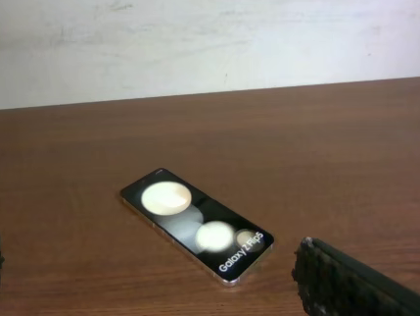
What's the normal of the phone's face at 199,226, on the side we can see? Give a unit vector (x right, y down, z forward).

[0.00, -0.82, -0.57]

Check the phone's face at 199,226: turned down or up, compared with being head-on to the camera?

up

